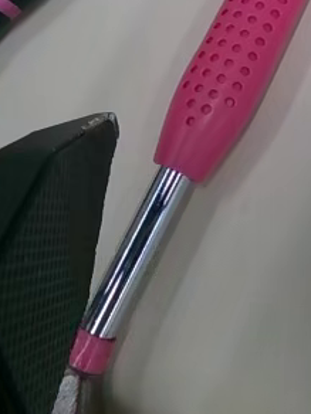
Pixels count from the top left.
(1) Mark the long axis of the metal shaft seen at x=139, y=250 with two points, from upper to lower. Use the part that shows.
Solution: x=179, y=172 and x=95, y=336
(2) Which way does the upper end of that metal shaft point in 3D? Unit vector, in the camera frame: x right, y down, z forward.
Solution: [0.45, -0.89, -0.04]
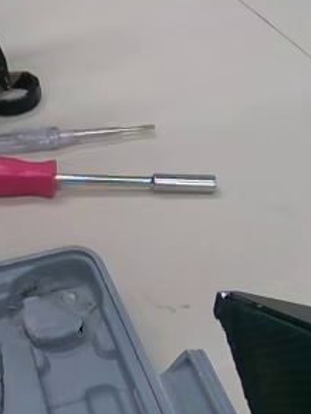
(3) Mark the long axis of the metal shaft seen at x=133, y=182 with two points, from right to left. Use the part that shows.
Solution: x=216, y=184 and x=55, y=180
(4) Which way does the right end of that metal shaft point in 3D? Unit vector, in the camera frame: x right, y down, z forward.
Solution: [1.00, 0.06, -0.05]
